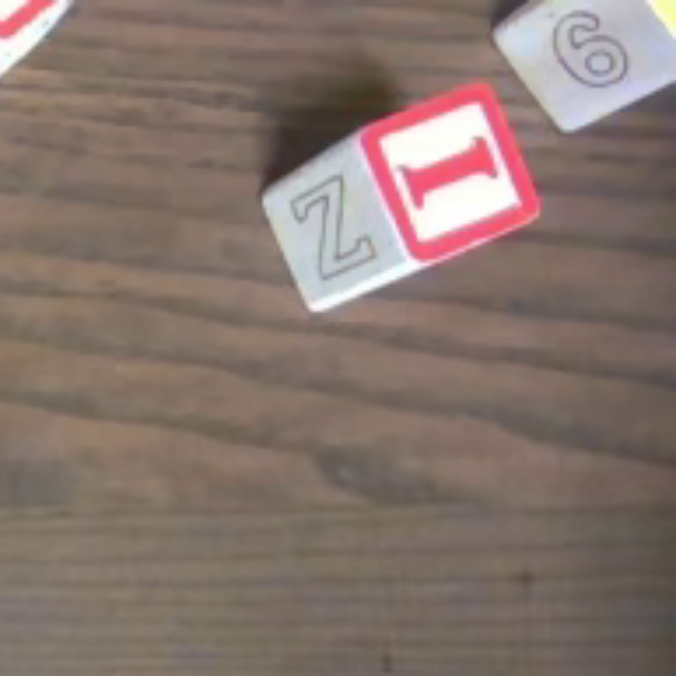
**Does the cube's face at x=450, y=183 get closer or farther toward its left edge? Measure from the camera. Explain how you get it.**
Normal (right, down, forward): (0.58, -0.22, -0.79)
Result: closer

